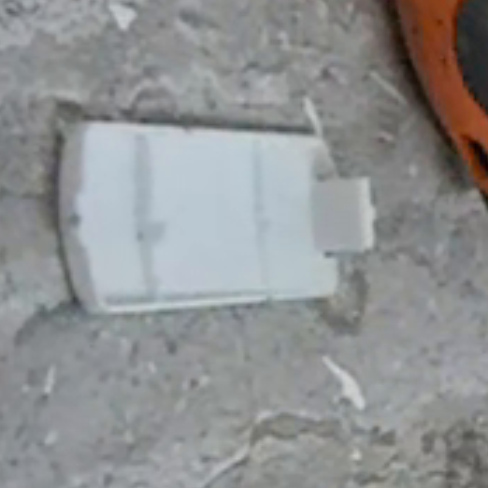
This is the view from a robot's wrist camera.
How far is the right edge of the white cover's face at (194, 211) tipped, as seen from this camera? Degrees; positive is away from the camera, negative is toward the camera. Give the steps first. Normal (right, down, forward): x=0.81, y=-0.04, z=-0.58
Result: 53
